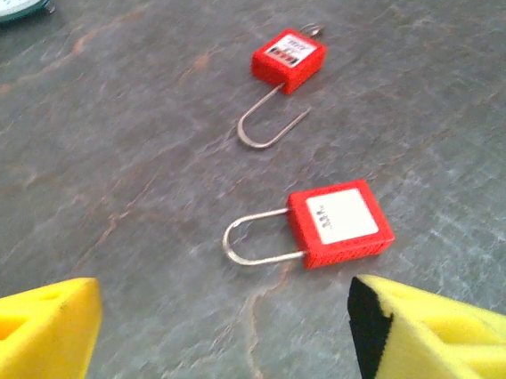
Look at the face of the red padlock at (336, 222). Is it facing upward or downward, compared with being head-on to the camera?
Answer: up
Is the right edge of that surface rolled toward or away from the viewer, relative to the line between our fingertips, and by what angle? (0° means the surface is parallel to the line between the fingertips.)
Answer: 0 degrees
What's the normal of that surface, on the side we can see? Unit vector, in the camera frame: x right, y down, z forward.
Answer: [0.06, -0.52, -0.85]
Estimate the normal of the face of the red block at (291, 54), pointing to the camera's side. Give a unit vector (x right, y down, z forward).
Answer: [0.06, -0.50, -0.87]
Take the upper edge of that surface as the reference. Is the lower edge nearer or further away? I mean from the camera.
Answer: nearer
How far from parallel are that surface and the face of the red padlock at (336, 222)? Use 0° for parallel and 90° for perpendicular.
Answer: 2 degrees
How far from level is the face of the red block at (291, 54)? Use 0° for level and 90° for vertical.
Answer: 2 degrees
